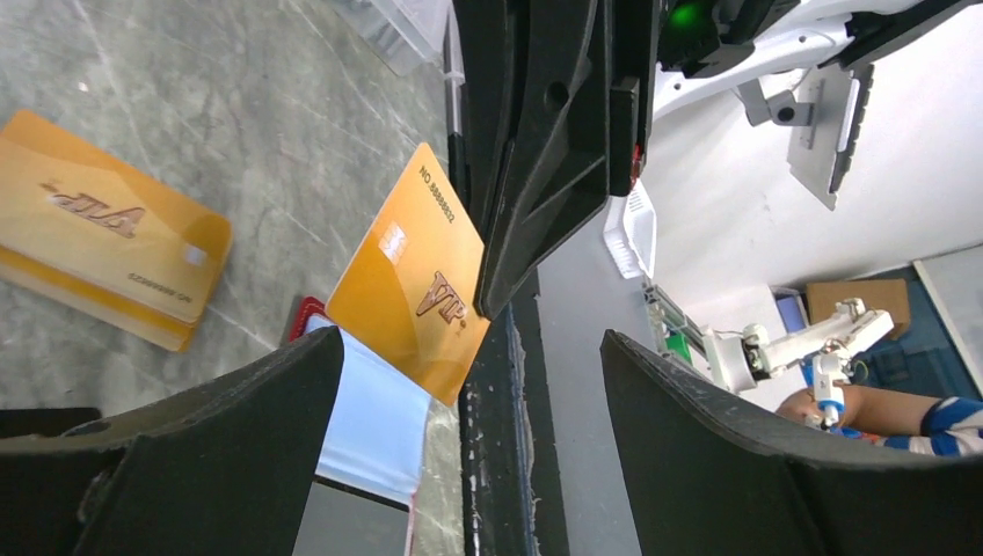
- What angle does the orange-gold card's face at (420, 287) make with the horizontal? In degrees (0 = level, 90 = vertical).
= 33°
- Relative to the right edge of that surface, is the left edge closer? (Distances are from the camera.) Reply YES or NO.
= YES
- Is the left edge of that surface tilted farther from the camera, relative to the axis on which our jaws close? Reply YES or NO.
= NO
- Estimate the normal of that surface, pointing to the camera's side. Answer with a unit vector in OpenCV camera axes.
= x=0.87, y=0.22, z=-0.44
